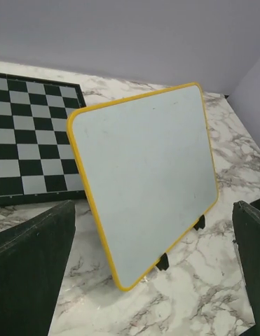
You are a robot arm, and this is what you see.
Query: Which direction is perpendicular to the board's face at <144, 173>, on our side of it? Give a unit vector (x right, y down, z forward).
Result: (0.72, 0.00, -0.70)
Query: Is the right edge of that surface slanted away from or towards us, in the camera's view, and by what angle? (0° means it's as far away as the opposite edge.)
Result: away from us by 49°
